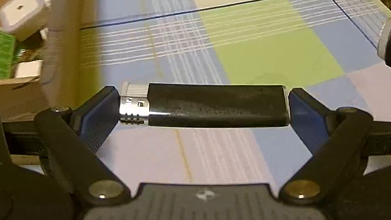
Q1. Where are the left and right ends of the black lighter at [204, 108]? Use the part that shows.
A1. [119, 103] and [289, 108]

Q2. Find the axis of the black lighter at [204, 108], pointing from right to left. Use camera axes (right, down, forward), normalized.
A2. (-1.00, -0.03, 0.04)

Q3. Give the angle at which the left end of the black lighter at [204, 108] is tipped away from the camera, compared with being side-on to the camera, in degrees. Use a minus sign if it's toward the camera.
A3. 1

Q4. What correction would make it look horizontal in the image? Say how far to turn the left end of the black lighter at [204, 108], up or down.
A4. turn it 2 degrees down

